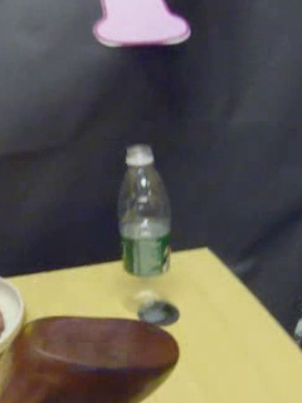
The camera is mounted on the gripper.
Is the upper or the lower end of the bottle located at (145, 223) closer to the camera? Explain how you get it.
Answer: Ends: upper (140, 145); lower (145, 302)
Axis, lower to upper (right, down, forward): [-0.03, -0.99, -0.13]
Result: the upper end
